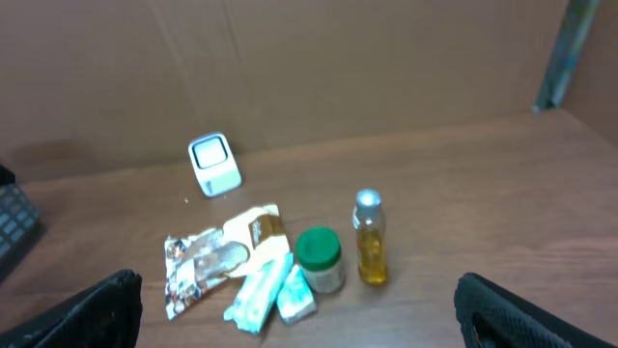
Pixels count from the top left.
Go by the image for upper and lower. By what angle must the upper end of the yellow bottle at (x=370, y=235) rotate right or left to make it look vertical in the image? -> turn it right by 4°
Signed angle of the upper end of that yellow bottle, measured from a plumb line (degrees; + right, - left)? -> 1
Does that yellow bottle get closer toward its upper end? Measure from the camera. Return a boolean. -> true
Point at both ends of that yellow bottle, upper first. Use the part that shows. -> (x=367, y=188) and (x=373, y=284)
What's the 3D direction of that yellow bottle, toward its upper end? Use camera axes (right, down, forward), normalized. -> (-0.15, -0.84, -0.53)
